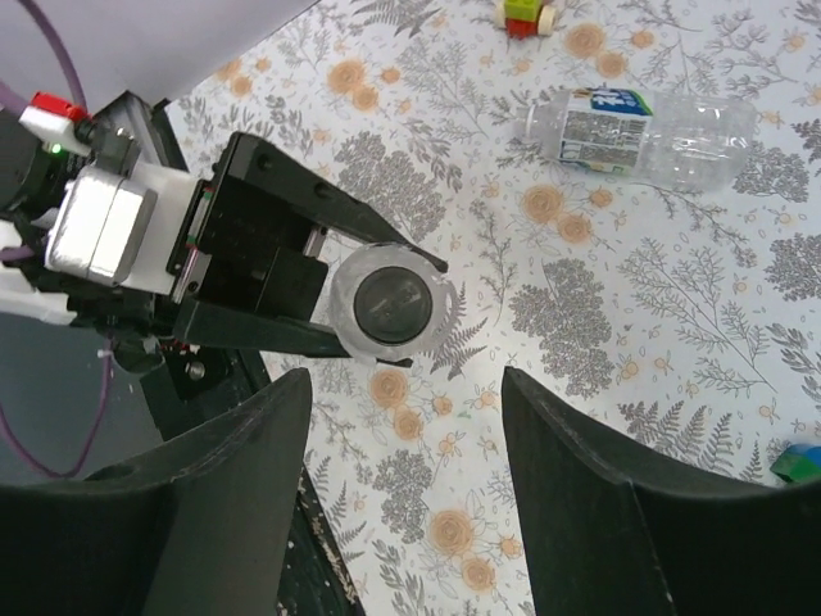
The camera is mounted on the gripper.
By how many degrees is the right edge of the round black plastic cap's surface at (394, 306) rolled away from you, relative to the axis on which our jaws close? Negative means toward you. 1
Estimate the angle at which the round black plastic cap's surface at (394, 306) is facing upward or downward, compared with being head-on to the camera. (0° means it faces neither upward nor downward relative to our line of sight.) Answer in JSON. {"direction": "up", "degrees": 12}
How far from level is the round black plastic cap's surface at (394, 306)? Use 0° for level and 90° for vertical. 16°
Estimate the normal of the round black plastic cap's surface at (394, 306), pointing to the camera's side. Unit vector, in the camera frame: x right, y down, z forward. [0.01, -0.20, -0.98]
